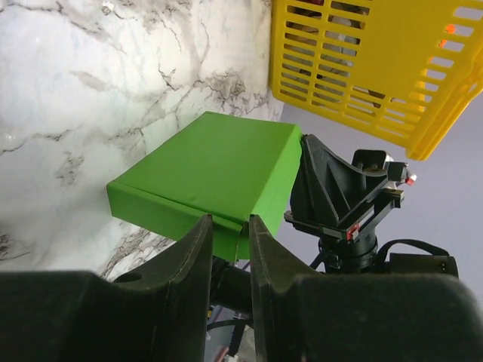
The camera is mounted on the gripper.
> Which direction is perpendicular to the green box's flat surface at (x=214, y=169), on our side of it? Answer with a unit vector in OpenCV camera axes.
[0.01, -0.82, -0.57]
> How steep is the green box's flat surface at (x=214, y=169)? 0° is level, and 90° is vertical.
86°
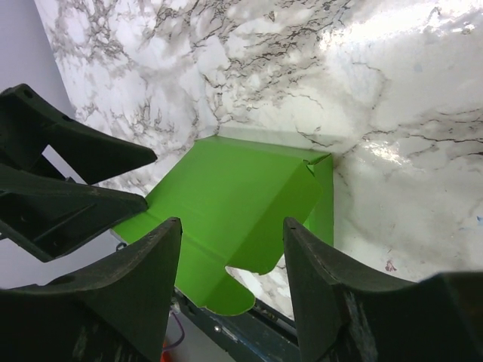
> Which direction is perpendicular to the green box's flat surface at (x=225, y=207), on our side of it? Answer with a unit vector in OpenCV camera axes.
[-0.45, -0.63, -0.63]
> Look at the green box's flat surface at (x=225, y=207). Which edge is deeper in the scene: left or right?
Left
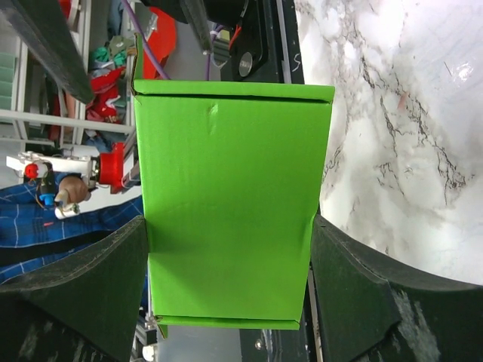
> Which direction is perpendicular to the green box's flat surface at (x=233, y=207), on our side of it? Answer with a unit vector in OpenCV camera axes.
[0.00, 0.36, -0.93]
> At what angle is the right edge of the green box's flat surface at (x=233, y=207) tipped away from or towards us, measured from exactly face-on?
Towards by 2°
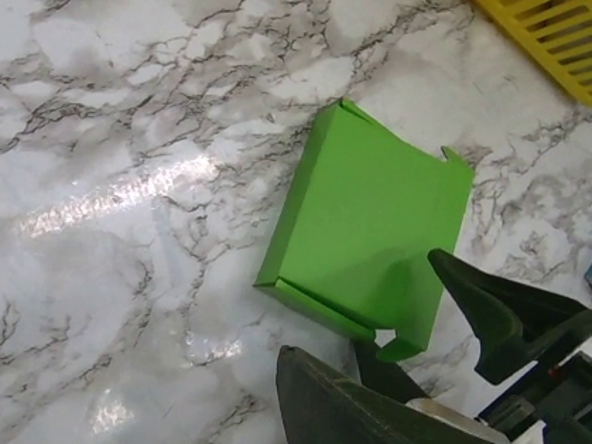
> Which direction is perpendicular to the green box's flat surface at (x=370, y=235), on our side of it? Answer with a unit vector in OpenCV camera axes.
[0.48, -0.22, -0.85]
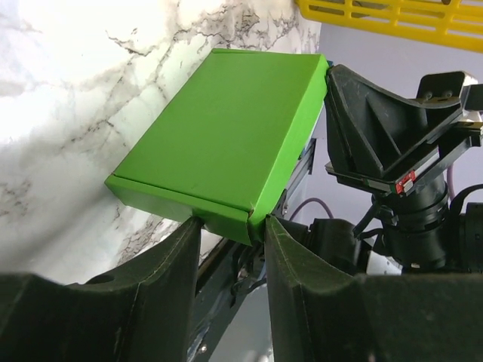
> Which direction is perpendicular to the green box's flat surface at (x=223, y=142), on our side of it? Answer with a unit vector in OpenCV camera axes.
[-0.21, -0.58, -0.78]
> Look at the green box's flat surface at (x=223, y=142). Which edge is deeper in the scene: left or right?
Left
